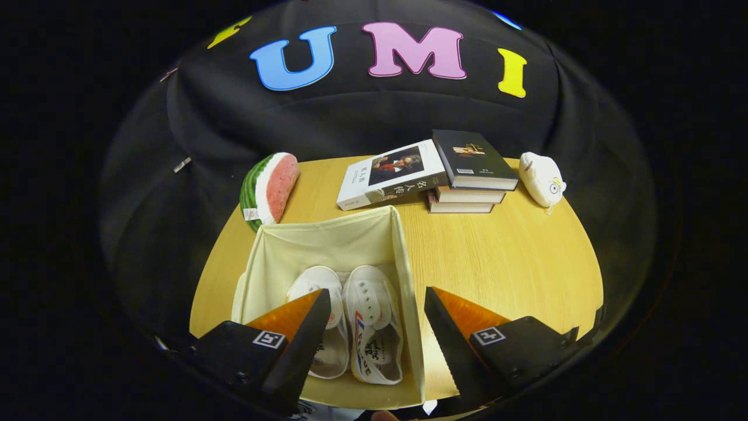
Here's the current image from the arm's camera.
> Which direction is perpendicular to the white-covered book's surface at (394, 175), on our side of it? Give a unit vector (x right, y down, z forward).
x=-0.44, y=-0.61, z=-0.66
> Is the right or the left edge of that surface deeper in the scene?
left
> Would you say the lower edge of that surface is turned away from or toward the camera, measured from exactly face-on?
toward
